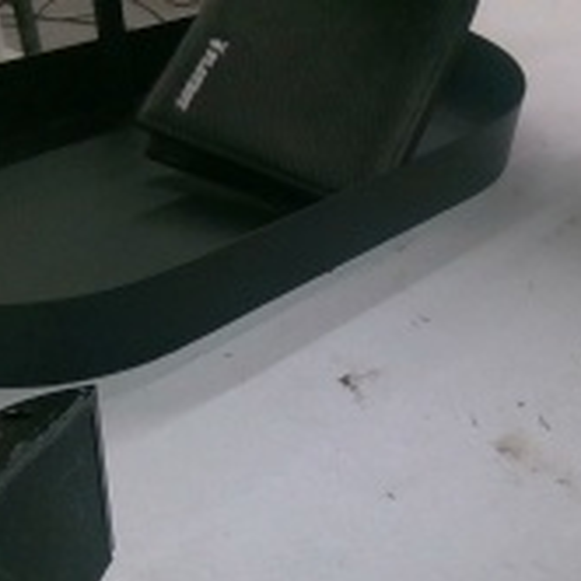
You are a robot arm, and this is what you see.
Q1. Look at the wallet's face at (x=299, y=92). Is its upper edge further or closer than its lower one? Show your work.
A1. Normal (right, down, forward): [-0.05, -0.26, -0.96]
Result: Further.

